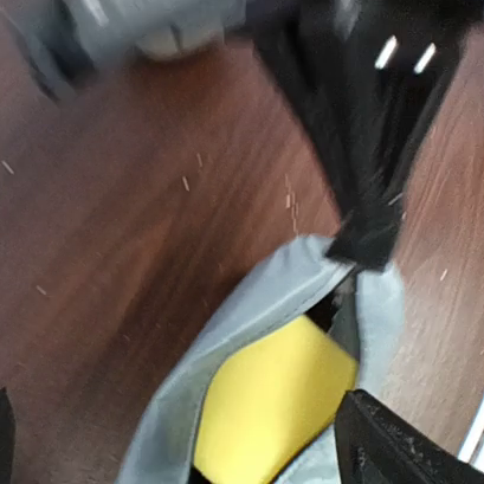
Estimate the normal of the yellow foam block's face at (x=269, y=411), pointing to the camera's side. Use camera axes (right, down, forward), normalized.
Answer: x=-0.07, y=-0.11, z=-0.99
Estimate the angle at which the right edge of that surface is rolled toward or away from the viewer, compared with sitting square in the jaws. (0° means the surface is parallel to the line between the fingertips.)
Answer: Toward by 14 degrees.
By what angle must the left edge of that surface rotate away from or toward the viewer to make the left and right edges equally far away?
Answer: 0 degrees.
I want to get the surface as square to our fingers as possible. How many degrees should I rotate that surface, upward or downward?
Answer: Turn it down by 35 degrees.
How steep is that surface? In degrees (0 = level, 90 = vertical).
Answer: 14 degrees.
